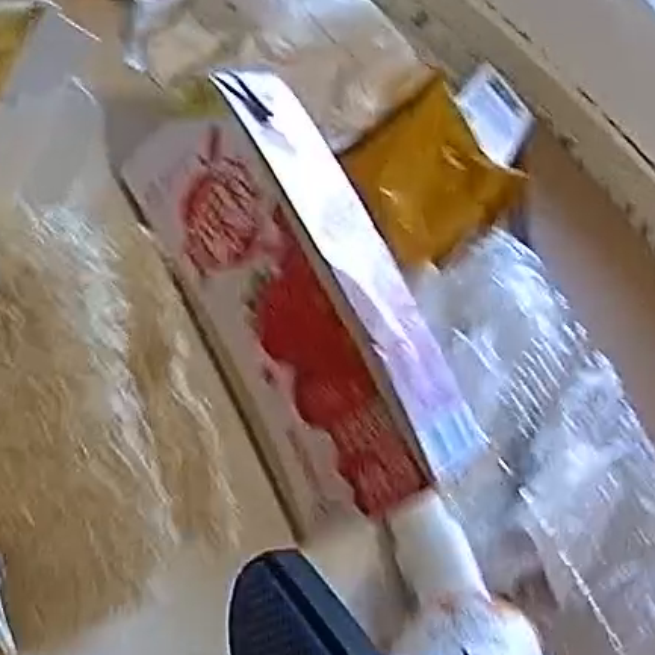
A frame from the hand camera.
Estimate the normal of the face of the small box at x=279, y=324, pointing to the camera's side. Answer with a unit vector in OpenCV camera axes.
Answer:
[-0.48, 0.17, -0.86]
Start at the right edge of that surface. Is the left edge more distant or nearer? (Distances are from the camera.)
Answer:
more distant
